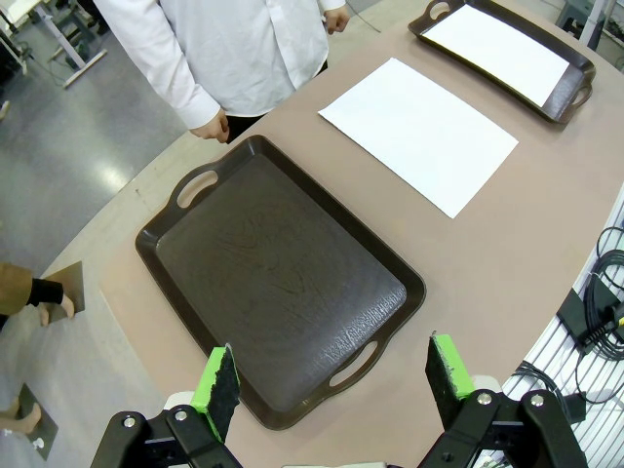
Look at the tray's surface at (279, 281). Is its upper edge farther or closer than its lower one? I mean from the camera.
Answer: Farther.
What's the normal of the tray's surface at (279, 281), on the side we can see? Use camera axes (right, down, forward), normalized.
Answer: [-0.14, -0.36, -0.92]
